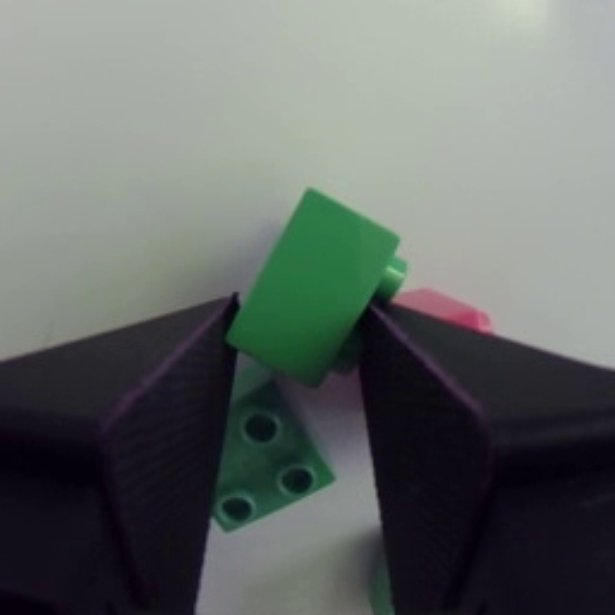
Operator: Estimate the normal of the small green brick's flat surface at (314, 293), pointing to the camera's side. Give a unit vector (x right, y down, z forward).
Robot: (0.03, 0.24, -0.97)
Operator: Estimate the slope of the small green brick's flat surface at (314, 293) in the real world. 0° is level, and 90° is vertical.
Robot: 5°
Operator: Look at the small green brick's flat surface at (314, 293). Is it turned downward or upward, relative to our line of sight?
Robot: Downward
